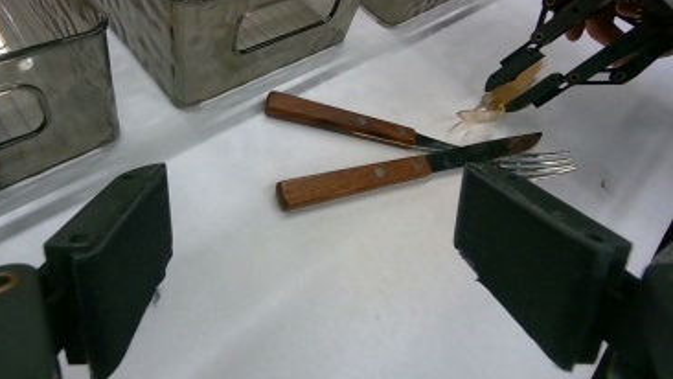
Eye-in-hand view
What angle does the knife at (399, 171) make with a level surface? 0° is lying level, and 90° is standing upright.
1 degree
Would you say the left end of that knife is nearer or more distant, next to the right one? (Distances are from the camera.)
nearer
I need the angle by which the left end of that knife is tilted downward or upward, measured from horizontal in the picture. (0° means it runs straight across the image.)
12 degrees down
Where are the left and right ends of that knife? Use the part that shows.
(277, 197) and (542, 139)
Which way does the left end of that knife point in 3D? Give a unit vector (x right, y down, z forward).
(-0.86, 0.20, -0.48)
